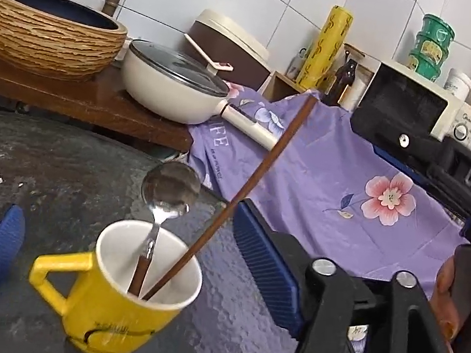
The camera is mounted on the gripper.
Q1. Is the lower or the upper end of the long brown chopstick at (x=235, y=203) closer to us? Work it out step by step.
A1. Ends: upper (x=314, y=96); lower (x=144, y=299)
Axis, lower to upper (right, down, forward): [0.62, -0.77, -0.16]
Result: The upper end.

